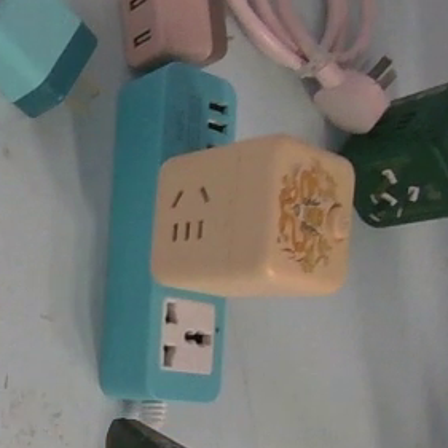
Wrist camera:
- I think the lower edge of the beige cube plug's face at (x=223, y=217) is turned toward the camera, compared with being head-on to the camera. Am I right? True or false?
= true
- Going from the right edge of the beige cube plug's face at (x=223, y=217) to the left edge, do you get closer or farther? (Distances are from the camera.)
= farther
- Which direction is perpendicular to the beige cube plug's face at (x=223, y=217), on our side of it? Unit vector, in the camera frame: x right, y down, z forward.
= [-0.56, -0.20, -0.80]
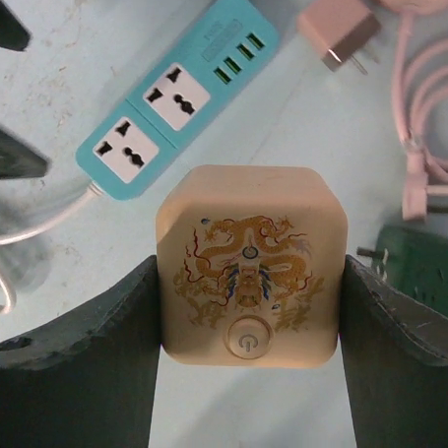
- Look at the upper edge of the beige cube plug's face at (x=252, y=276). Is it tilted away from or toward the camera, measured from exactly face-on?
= toward
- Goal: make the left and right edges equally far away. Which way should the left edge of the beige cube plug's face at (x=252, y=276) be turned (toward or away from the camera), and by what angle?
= turn it toward the camera by 1°
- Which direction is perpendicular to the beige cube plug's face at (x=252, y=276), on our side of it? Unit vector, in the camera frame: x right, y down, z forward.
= [-0.07, 0.28, -0.96]
